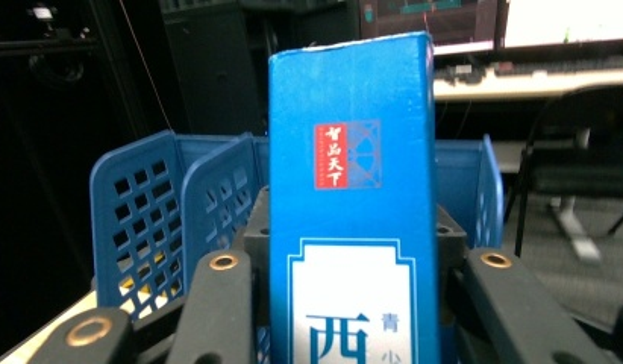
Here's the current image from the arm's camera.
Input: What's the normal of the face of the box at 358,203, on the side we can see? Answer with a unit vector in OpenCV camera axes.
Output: [-0.23, -0.03, -0.97]
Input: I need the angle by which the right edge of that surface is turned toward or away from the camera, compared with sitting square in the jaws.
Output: toward by 14 degrees
